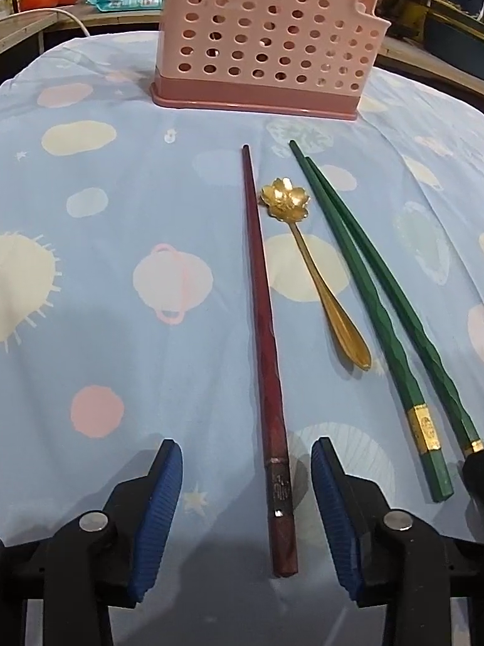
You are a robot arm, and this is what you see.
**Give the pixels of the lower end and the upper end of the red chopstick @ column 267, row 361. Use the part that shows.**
column 285, row 577 and column 244, row 145

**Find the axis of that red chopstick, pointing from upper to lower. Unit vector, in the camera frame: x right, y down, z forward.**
[0.05, 0.82, -0.58]

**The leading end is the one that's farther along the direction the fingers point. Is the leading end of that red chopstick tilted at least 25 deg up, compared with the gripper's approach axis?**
yes

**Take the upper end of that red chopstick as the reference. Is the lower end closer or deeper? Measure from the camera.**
closer

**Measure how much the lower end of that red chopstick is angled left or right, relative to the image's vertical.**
5 deg right

